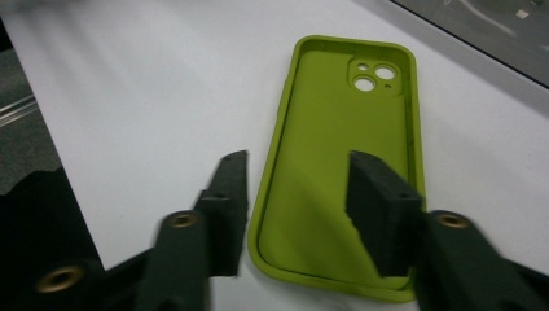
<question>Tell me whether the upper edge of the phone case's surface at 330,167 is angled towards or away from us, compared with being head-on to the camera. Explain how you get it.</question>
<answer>Normal (right, down, forward): x=-0.04, y=-0.51, z=-0.86
Result: away from us</answer>
